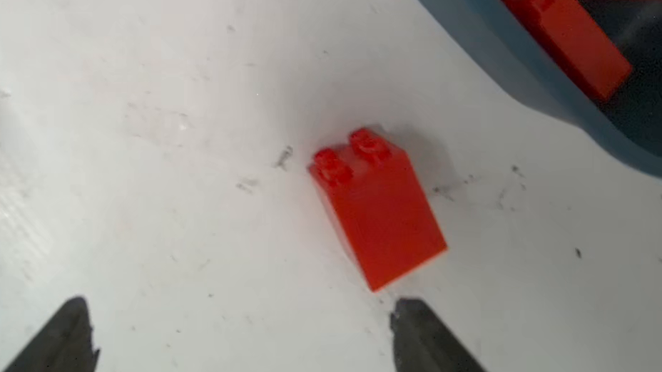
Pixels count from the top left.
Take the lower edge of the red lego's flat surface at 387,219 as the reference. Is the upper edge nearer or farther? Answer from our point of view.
Nearer
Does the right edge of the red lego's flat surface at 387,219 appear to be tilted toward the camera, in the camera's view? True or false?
False
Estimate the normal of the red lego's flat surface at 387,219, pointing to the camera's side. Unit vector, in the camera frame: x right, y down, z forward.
[0.27, 0.31, -0.91]
